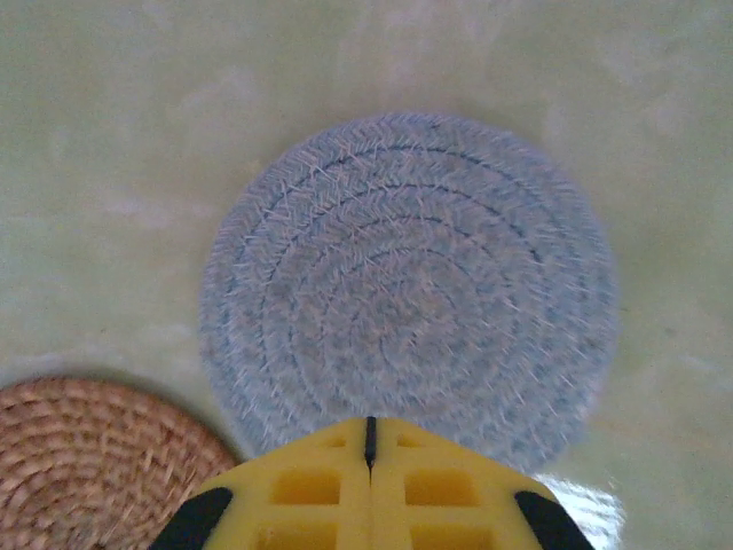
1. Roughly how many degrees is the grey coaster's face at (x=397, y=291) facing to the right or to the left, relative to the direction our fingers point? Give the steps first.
Normal (right, down, forward): x=-0.08, y=0.26, z=-0.96
Fingers: x=0.02, y=-0.49, z=0.87
Result: to the left by 3 deg
